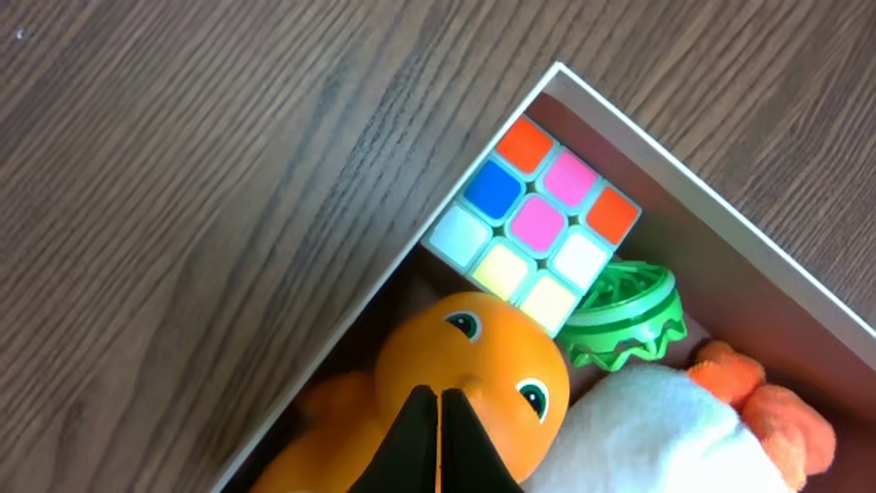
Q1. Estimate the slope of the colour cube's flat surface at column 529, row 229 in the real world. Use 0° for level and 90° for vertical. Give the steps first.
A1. Normal (right, down, forward): x=0.09, y=0.02, z=-1.00
Up: x=0.10, y=0.01, z=-1.00
Result: 1°

